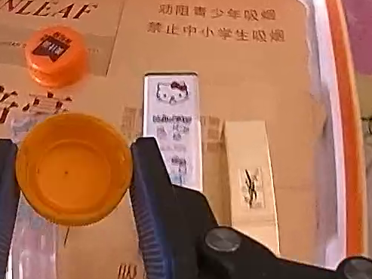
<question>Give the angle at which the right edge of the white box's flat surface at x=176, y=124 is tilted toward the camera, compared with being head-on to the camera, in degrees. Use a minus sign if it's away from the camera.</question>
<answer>-2</answer>
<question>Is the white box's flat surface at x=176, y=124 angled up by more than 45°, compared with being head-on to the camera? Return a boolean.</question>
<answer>false</answer>
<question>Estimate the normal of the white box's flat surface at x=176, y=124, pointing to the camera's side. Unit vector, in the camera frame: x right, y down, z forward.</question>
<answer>[0.06, -0.44, -0.90]</answer>
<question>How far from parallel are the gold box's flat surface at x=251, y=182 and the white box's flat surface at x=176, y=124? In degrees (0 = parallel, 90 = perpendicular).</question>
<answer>8°</answer>
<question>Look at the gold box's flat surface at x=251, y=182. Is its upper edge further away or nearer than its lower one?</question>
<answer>further away</answer>
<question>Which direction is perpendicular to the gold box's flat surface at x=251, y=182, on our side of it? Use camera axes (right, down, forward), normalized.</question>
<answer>[-0.09, -0.47, -0.88]</answer>
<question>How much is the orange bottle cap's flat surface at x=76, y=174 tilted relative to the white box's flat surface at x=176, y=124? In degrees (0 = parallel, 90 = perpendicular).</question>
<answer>14°</answer>
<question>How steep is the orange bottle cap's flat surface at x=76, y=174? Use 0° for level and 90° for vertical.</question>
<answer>16°</answer>
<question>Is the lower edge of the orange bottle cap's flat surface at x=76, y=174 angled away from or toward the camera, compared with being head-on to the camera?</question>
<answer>toward the camera</answer>
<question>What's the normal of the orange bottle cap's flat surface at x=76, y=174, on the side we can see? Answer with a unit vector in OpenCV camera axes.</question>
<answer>[0.15, -0.23, -0.96]</answer>
